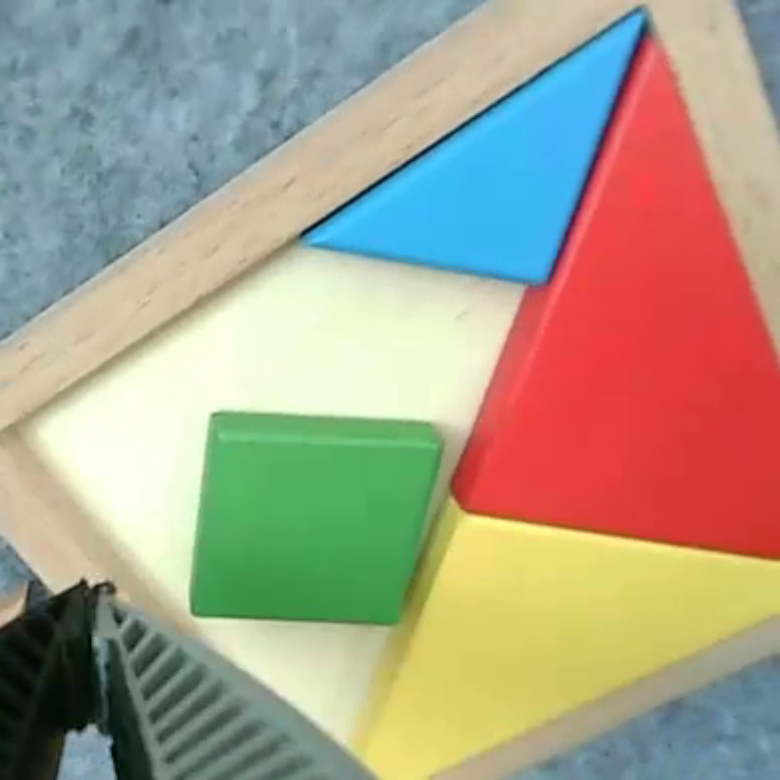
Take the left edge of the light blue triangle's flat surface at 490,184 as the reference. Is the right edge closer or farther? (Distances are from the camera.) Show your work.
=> Normal (right, down, forward): [0.23, 0.34, -0.91]
Result: farther
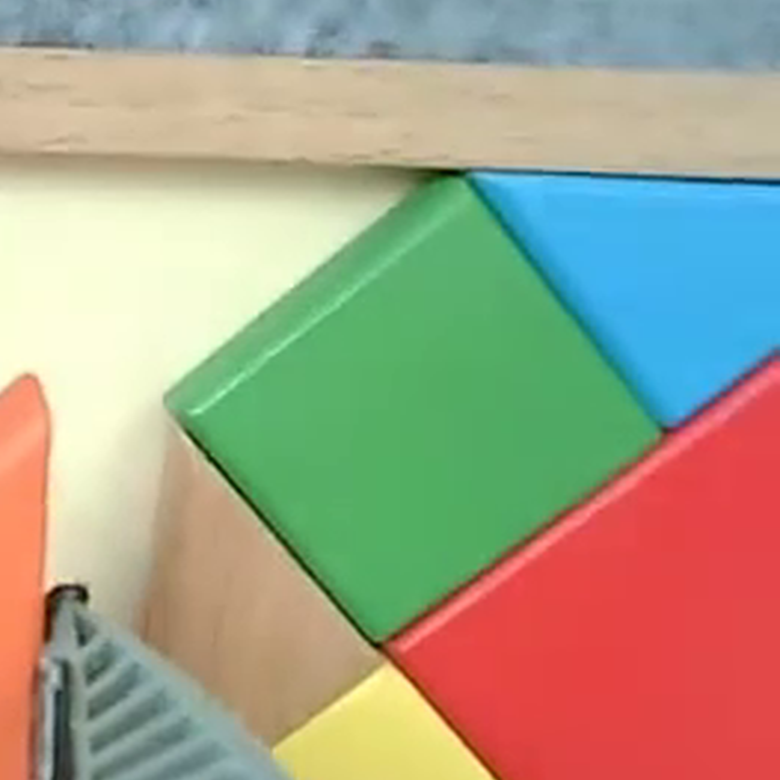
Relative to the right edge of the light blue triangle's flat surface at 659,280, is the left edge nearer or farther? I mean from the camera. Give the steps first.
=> Normal (right, down, forward): [0.33, 0.24, -0.91]
Result: nearer
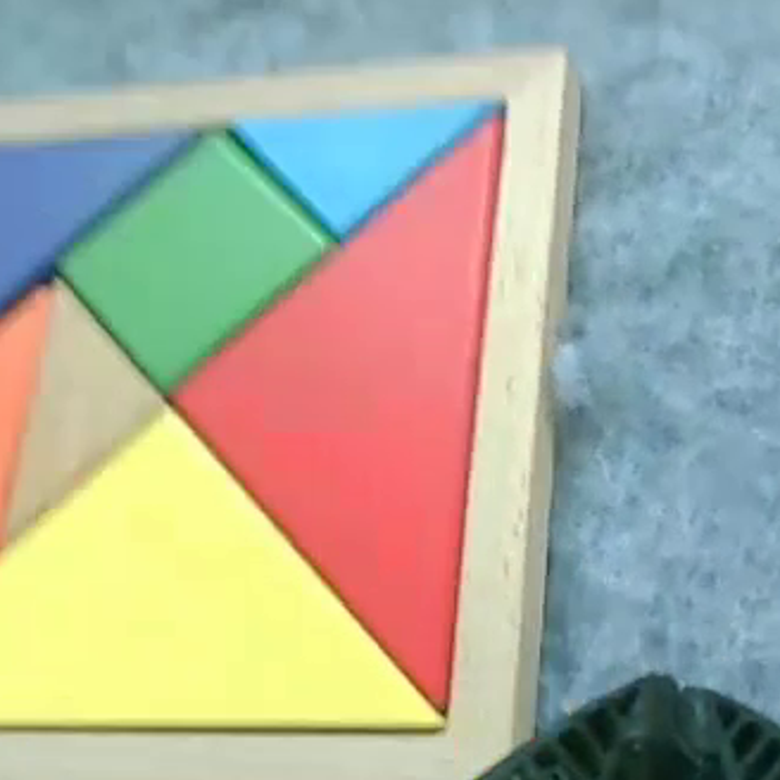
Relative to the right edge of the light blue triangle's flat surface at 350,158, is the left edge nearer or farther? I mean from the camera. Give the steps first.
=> Normal (right, down, forward): [-0.42, -0.41, -0.81]
Result: farther
